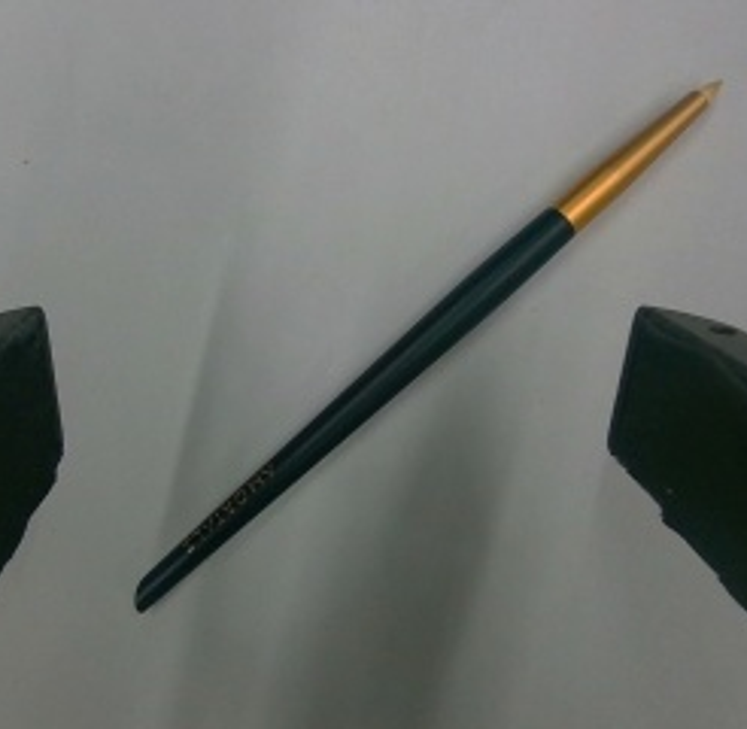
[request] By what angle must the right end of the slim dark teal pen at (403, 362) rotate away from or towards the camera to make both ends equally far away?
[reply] turn it 5 degrees towards the camera
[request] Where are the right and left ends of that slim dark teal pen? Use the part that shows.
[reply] (716, 84) and (132, 602)
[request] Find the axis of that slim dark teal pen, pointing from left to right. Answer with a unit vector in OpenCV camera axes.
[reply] x=0.74, y=-0.67, z=0.03
